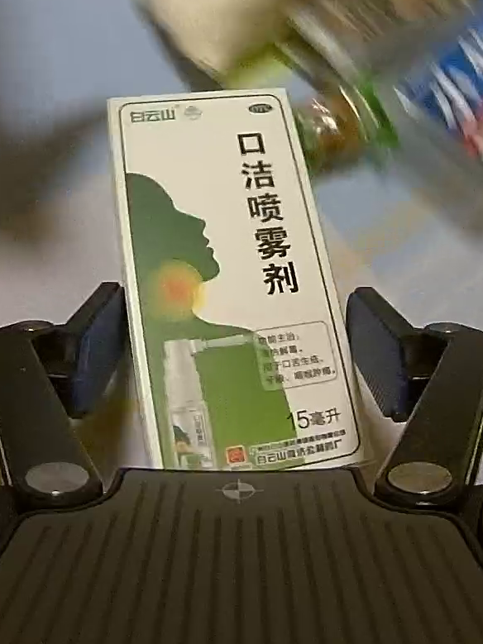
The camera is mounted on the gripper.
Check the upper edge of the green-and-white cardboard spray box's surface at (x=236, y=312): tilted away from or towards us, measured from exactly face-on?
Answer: Away.
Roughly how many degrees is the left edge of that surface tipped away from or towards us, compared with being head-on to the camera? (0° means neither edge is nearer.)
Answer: Towards by 4 degrees.
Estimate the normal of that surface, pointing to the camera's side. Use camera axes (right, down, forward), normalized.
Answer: (0.07, -0.24, -0.97)
